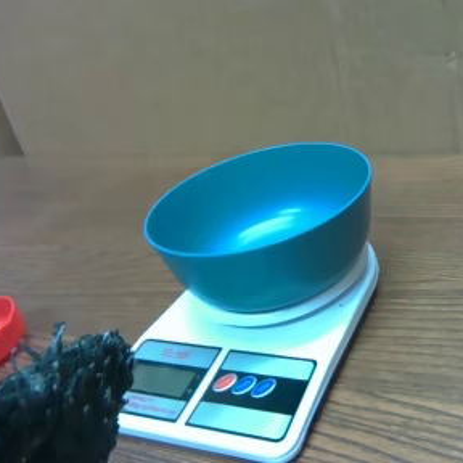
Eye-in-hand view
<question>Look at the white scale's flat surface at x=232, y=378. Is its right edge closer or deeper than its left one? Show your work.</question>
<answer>Normal (right, down, forward): x=-0.33, y=-0.78, z=-0.53
Result: Closer.</answer>
